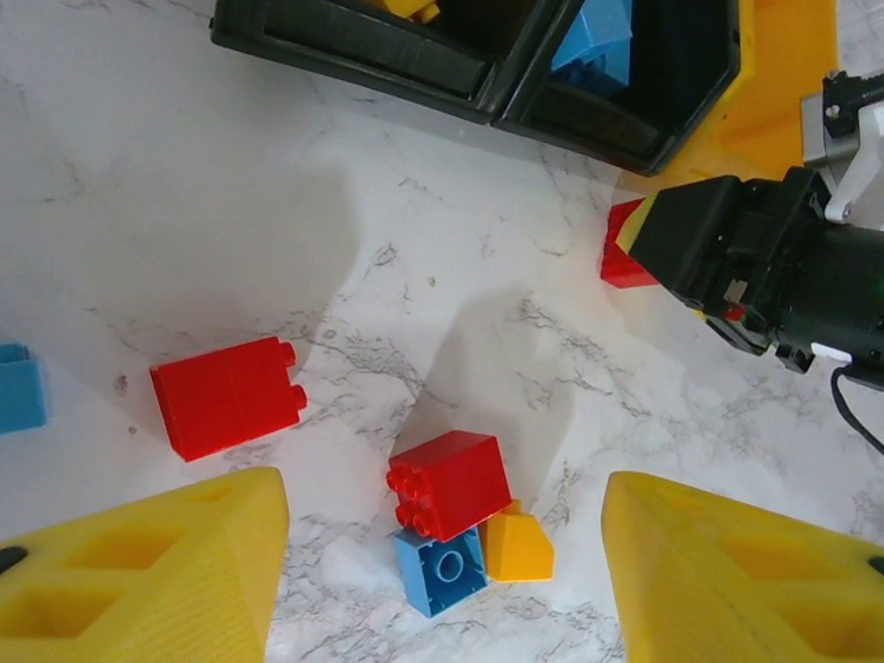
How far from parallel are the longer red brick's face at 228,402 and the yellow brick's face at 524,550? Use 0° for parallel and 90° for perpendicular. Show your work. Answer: Normal (right, down, forward): x=0.54, y=-0.07, z=-0.84
Other normal: x=0.52, y=-0.07, z=-0.85
Result: 2°
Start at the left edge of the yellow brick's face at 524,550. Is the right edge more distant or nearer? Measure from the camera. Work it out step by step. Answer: Normal (right, down, forward): x=0.52, y=-0.07, z=-0.85
Result: more distant
